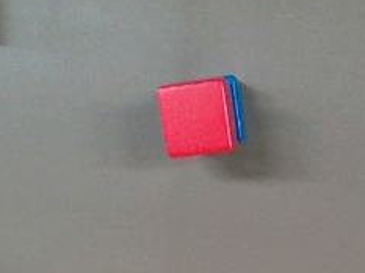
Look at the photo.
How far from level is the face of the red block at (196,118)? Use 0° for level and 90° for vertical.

6°.

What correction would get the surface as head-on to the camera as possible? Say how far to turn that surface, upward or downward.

Turn it 1° upward.

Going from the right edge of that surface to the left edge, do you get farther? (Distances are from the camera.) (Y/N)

Y

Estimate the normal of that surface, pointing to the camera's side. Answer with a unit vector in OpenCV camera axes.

[-0.26, 0.04, -0.97]

